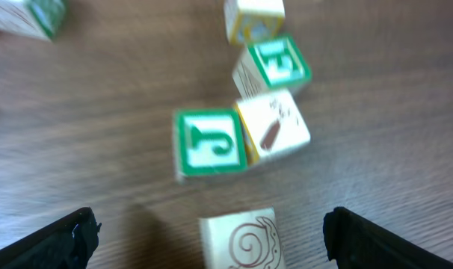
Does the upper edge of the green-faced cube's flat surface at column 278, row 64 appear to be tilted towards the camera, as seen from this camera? No.
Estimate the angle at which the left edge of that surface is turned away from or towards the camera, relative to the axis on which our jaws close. Towards the camera by 10 degrees.
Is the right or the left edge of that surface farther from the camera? The right edge.
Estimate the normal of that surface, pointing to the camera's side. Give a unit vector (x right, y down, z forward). [0.23, -0.32, -0.92]
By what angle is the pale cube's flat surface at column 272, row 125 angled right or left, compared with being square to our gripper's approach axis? Right by 14 degrees.
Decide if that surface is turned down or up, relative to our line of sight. Up.
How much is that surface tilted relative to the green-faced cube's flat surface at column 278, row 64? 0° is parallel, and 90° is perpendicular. 1 degree.
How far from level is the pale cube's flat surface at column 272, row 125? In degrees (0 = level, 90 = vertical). 2 degrees.
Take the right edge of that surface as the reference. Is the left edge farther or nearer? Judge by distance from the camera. Nearer.
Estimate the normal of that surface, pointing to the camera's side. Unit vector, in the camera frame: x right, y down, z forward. [0.22, -0.30, -0.93]
